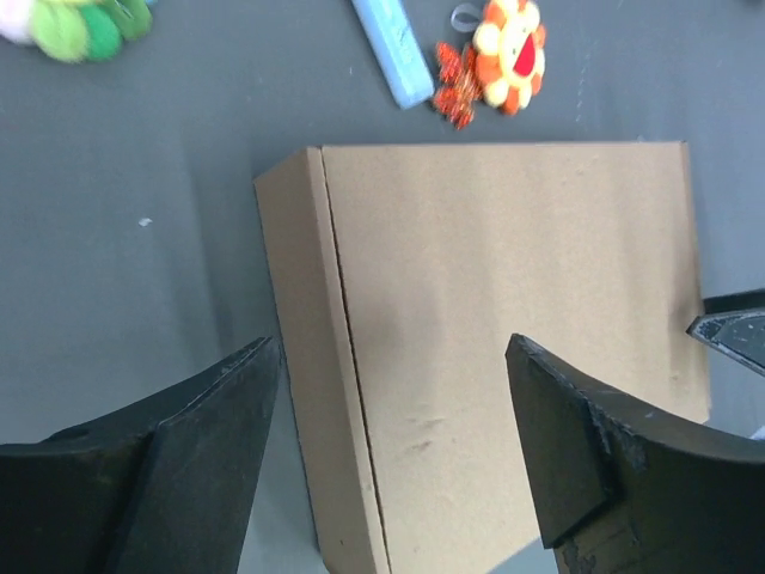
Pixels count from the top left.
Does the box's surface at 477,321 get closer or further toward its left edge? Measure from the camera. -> Closer
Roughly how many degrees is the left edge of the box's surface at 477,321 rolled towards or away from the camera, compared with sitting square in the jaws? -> Towards by 34 degrees
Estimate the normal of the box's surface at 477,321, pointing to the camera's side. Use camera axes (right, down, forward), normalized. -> [0.52, -0.01, -0.85]
